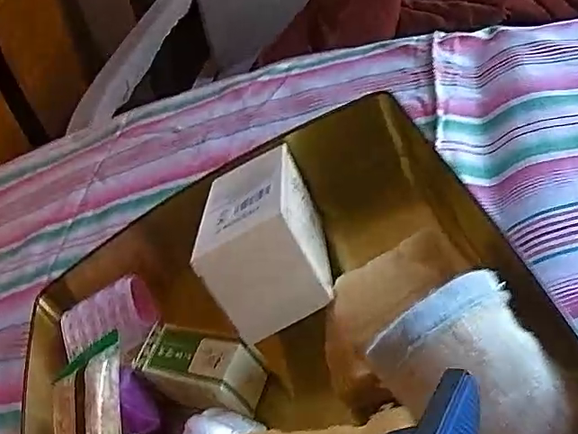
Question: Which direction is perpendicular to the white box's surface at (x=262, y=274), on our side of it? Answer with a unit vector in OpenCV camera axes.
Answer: [0.00, 0.38, -0.92]

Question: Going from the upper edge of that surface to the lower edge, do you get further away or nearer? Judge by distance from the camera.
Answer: Further away

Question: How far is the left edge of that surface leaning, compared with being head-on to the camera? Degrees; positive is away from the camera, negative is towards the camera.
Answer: 2

